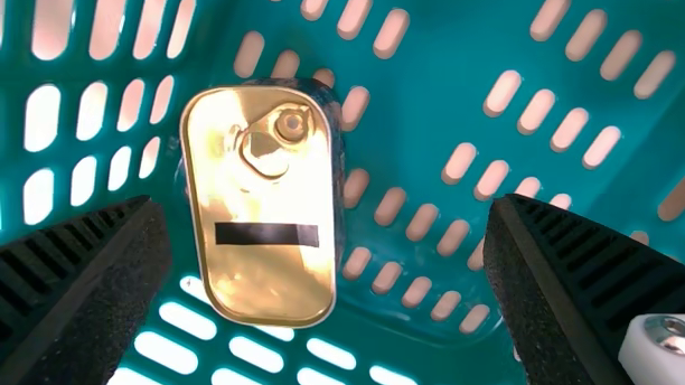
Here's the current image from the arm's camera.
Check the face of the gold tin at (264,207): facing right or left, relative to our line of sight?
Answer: left
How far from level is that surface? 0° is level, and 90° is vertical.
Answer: 4°
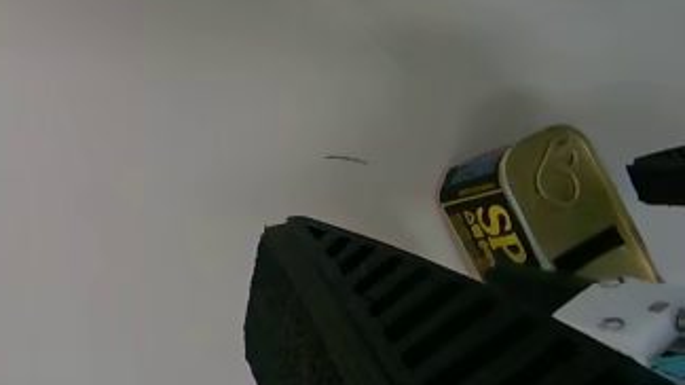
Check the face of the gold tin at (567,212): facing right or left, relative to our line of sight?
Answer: right
